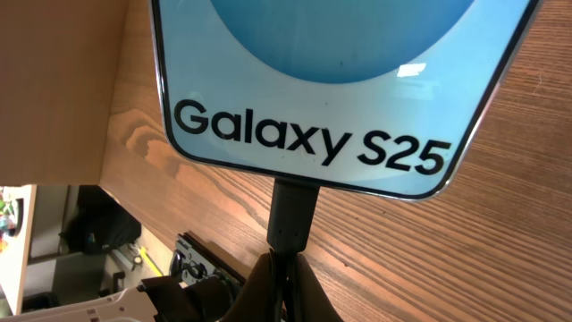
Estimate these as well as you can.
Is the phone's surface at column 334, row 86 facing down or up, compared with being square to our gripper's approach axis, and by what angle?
down by 3 deg

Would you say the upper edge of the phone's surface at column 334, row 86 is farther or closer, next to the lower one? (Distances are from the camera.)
closer

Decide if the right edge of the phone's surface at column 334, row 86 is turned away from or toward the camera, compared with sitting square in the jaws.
toward the camera

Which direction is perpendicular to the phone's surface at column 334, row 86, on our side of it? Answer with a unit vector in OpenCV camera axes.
(-0.17, 0.45, -0.88)

